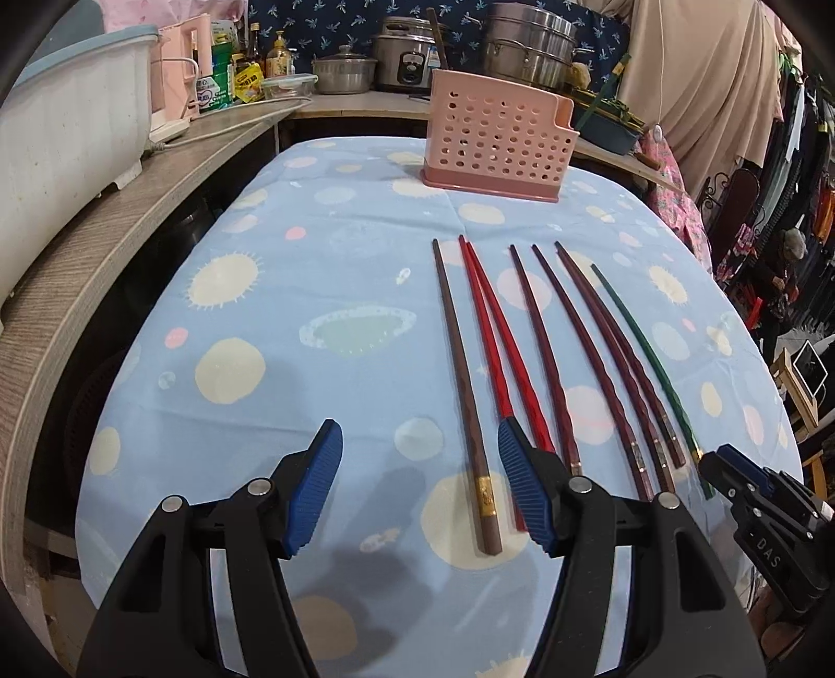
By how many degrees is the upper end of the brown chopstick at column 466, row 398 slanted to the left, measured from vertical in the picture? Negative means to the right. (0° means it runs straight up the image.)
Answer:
11
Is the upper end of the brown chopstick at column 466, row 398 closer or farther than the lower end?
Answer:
Farther
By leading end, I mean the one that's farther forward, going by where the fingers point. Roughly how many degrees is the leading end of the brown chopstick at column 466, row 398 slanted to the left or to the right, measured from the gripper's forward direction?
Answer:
6 deg to the left
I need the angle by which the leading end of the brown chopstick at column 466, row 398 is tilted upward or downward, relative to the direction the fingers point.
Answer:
35 deg upward
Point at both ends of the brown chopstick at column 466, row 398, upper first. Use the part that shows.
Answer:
column 433, row 240 and column 493, row 555
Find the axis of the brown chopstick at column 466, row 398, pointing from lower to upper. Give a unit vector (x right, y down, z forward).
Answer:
(-0.09, -0.77, 0.63)
